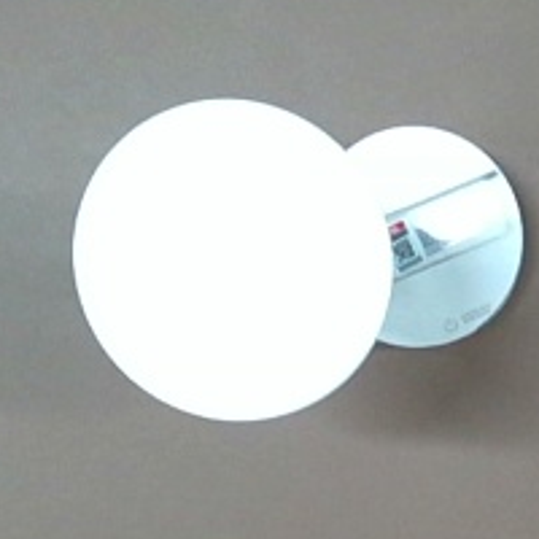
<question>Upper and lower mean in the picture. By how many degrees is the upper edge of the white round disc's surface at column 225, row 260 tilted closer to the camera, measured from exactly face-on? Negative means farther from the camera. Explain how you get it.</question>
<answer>Normal (right, down, forward): (-0.15, -0.07, -0.99)
Result: -4</answer>
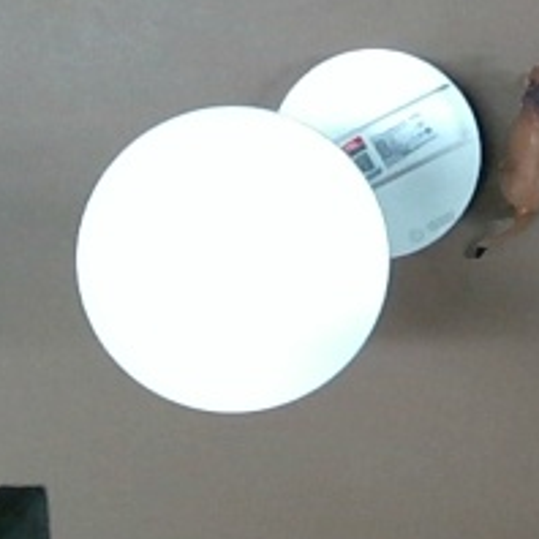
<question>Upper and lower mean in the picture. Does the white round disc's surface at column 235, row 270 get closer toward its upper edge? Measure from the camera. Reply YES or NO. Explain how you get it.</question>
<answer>Normal (right, down, forward): (-0.05, 0.17, -0.98)
Result: YES</answer>
